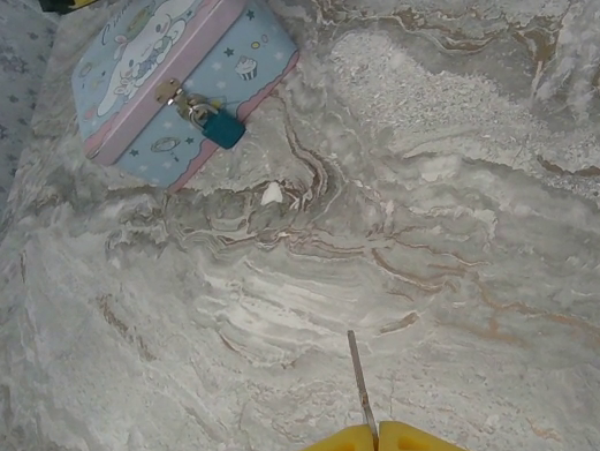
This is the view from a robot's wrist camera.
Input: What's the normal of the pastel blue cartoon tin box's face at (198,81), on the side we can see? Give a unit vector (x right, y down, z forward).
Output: (0.35, 0.71, -0.61)
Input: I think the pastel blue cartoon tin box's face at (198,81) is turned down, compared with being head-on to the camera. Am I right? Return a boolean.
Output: true
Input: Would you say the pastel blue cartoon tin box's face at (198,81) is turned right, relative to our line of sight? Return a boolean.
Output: true
